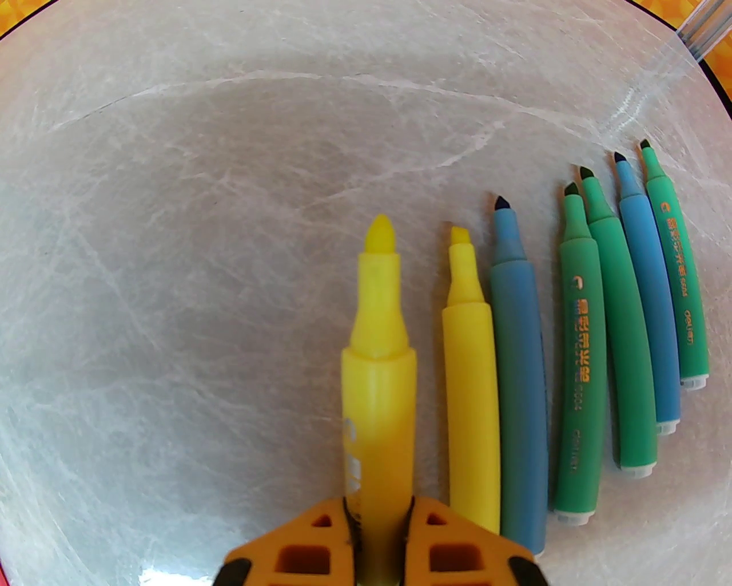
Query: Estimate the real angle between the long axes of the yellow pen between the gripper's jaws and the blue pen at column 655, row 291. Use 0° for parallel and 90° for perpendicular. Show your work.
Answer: Ends: lower column 377, row 585; upper column 379, row 214
Axis, upper to lower (right, down, forward): (0.00, 1.00, -0.07)
Other ends: upper column 615, row 152; lower column 667, row 434
Other axis, lower to upper: (-0.03, -0.96, 0.27)
Result: 12 deg
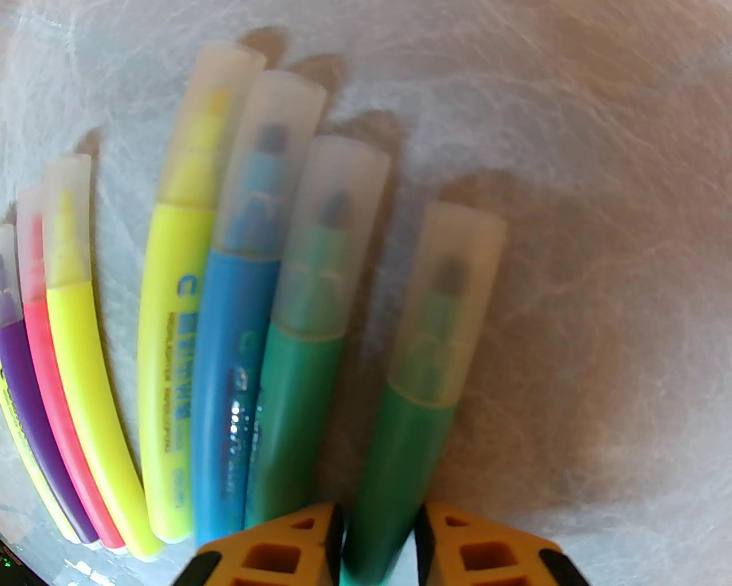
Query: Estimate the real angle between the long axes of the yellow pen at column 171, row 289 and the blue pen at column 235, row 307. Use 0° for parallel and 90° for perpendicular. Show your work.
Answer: Ends: upper column 234, row 44; lower column 172, row 542
Axis, lower to upper (right, down, forward): (0.22, -0.97, -0.12)
Other ends: upper column 294, row 73; lower column 216, row 547
Other axis, lower to upper: (0.22, -0.97, -0.08)
Result: 3 deg
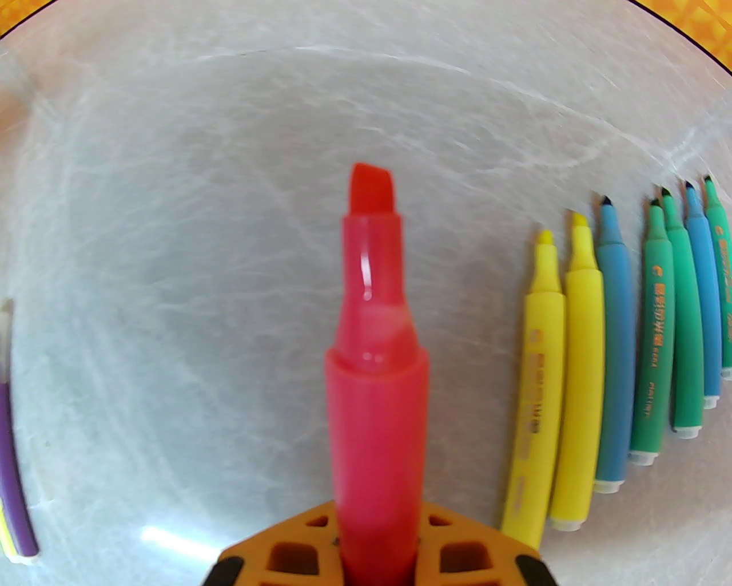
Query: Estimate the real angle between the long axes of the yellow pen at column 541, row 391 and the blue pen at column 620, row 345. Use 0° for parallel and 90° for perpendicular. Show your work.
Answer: Ends: upper column 542, row 230; lower column 518, row 547
Axis, lower to upper (right, down, forward): (0.10, -0.96, 0.24)
Other ends: upper column 606, row 197; lower column 607, row 492
Other axis, lower to upper: (0.11, -0.96, 0.26)
Result: 1 deg
